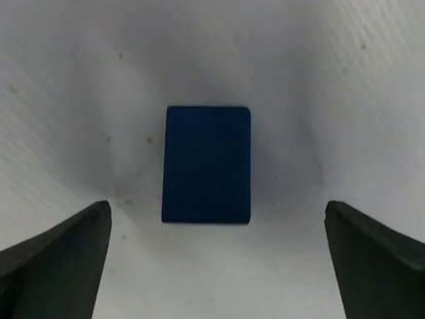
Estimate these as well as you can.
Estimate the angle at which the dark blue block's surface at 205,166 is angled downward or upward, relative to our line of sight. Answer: 3 degrees upward.
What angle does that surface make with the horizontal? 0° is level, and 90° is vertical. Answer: 43 degrees.
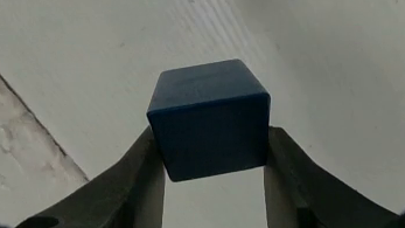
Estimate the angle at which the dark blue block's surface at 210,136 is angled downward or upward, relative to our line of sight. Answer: 37 degrees downward.
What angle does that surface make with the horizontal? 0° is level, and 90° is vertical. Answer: 16 degrees.
